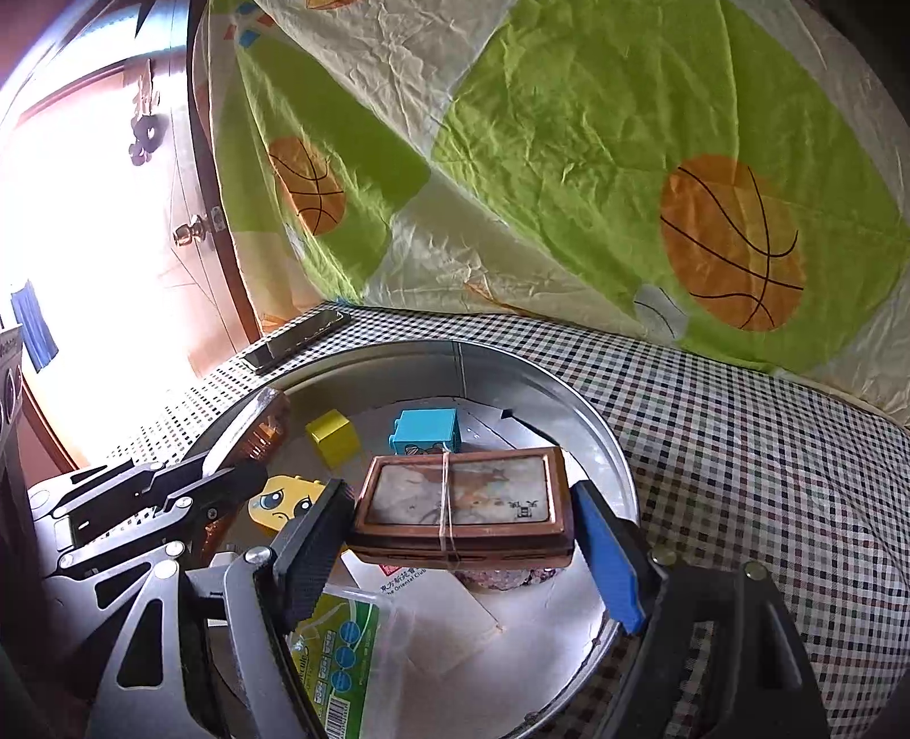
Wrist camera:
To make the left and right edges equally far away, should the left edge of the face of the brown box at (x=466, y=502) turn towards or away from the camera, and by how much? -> turn it 10 degrees towards the camera
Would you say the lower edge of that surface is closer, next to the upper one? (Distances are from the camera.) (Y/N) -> Y
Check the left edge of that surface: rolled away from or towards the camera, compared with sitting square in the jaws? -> away
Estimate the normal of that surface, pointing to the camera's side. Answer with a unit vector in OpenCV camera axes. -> (-0.16, -0.83, -0.54)
